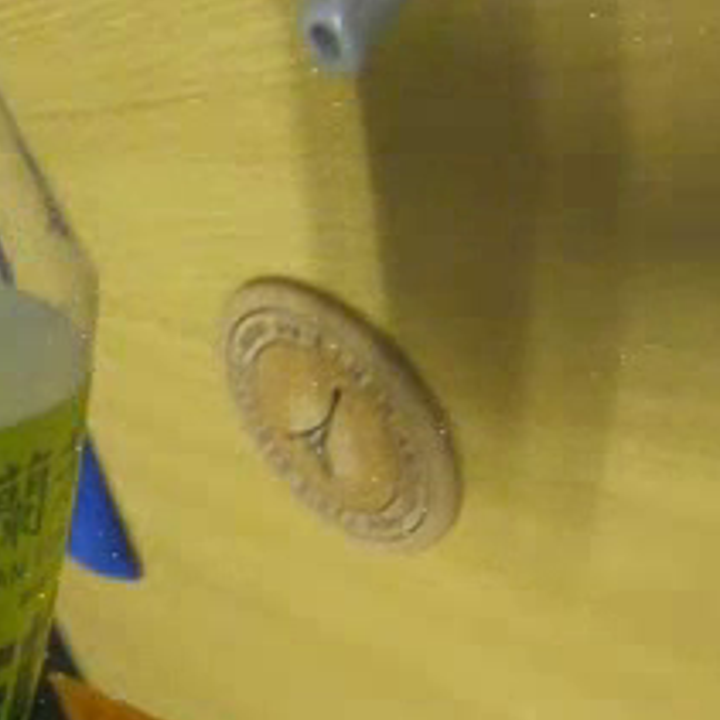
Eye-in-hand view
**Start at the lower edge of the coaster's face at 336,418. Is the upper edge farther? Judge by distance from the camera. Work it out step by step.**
Normal (right, down, forward): x=-0.65, y=0.54, z=-0.53
Result: no

